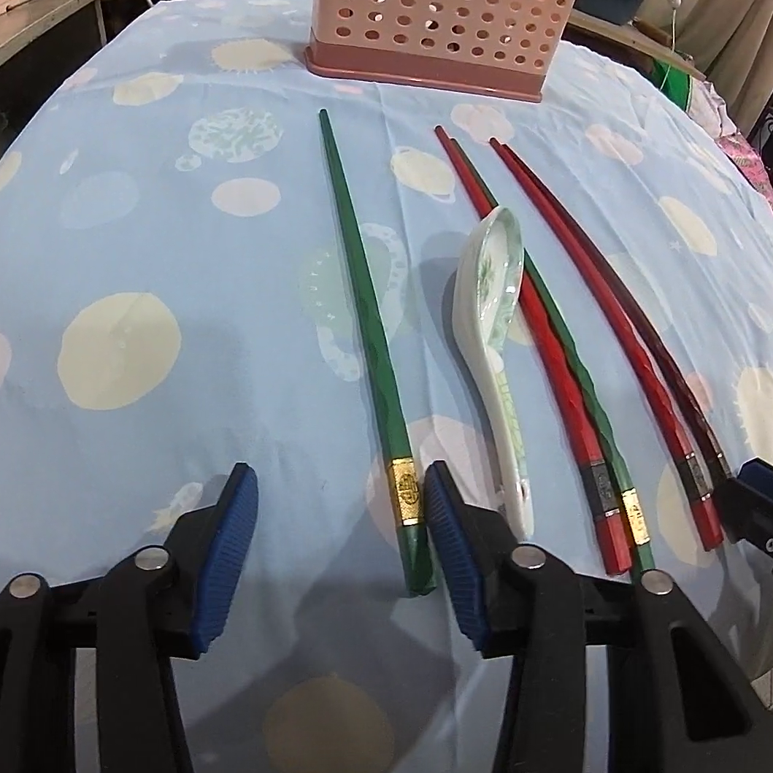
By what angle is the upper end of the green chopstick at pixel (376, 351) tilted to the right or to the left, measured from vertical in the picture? 12 deg left
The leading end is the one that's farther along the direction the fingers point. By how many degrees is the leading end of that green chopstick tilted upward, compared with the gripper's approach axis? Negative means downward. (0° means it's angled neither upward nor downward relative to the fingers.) 43
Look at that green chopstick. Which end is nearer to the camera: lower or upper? lower
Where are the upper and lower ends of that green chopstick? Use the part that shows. (321, 109) and (422, 594)
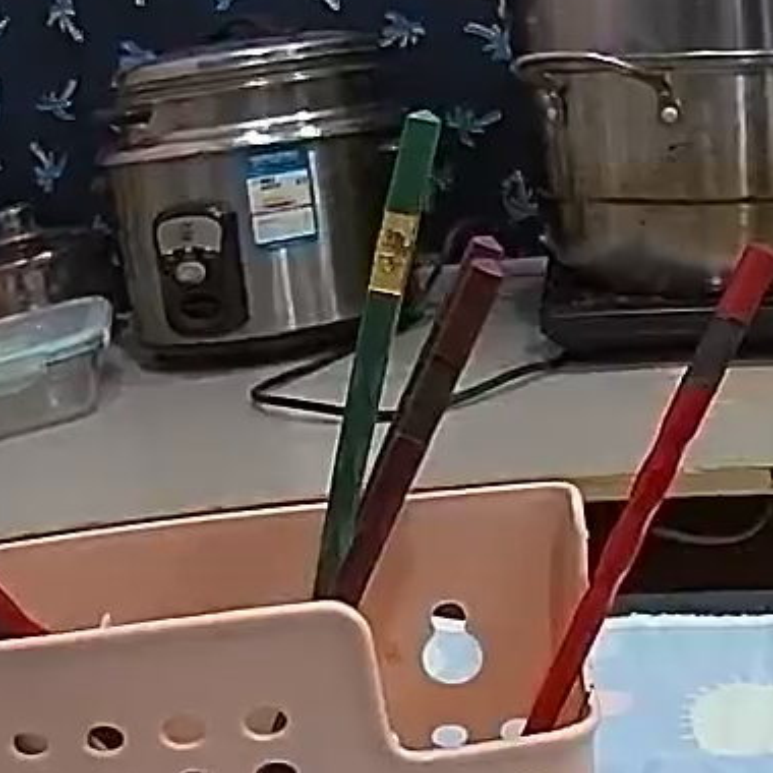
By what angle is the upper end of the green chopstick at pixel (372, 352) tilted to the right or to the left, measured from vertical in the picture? 12 deg right
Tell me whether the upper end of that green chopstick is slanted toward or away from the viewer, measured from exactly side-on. toward
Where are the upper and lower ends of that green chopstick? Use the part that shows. (427, 111) and (325, 597)
